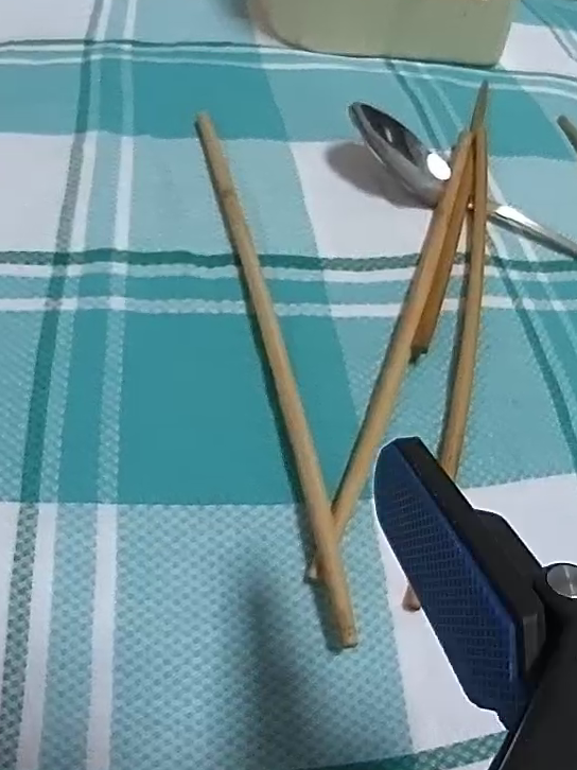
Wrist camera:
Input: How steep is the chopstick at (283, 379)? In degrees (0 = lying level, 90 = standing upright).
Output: 2°
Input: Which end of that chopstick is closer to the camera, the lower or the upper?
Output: lower
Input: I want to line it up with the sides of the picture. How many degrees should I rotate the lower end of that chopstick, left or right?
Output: turn it 16° left
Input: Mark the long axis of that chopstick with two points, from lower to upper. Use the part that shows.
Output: (350, 647) and (200, 113)
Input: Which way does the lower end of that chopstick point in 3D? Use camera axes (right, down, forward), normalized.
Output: x=0.24, y=0.81, z=-0.54
